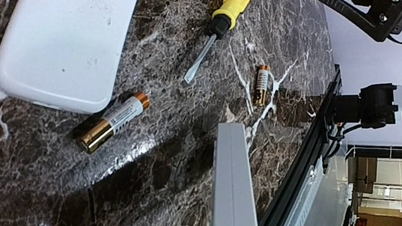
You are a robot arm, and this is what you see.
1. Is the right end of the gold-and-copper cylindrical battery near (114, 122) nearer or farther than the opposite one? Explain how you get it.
Ends: right (146, 96); left (83, 148)
Axis, left to right (right, down, forward): x=0.55, y=-0.53, z=0.65
Result: farther
